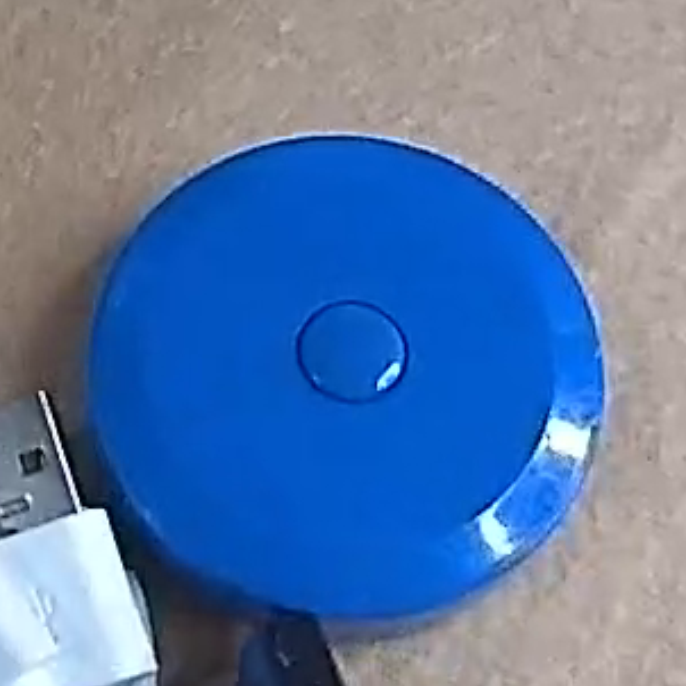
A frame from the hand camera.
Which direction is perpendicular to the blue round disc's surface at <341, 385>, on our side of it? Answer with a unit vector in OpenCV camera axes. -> (0.09, -0.38, -0.92)
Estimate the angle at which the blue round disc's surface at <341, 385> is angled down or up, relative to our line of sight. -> Up by 21°.
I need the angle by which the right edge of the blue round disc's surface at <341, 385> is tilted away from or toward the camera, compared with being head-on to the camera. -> Away from the camera by 6°.
